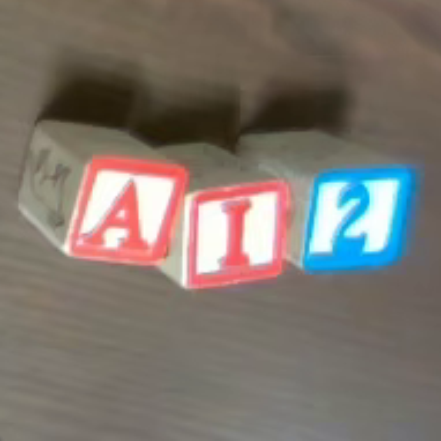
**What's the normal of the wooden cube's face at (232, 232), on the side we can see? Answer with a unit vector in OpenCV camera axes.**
(0.58, 0.40, -0.70)

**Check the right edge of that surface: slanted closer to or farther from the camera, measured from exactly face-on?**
Farther from the camera

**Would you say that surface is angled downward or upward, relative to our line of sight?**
Downward

